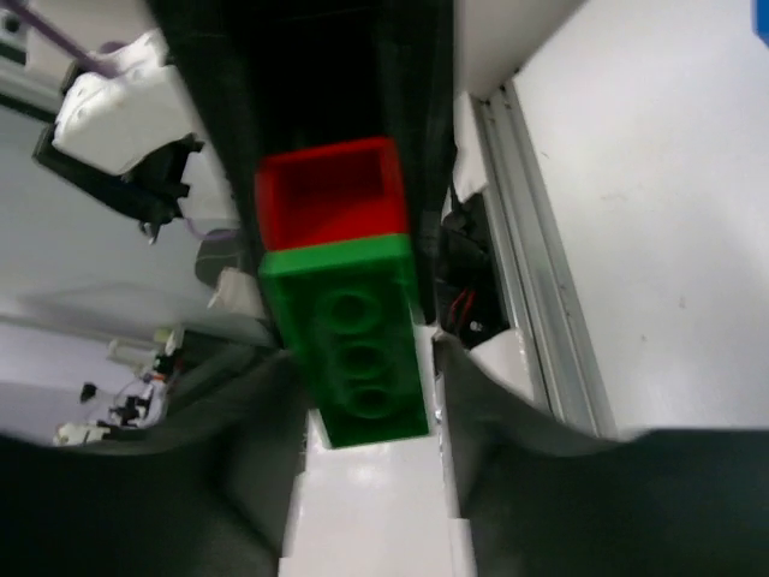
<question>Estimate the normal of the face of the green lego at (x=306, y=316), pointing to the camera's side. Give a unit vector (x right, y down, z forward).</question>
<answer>(-0.01, 0.58, -0.82)</answer>
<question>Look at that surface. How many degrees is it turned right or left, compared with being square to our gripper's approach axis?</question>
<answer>1° right</answer>
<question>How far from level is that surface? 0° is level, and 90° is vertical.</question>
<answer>77°</answer>
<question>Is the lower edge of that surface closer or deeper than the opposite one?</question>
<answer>deeper</answer>
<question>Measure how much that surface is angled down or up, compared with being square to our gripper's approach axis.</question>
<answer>15° up</answer>
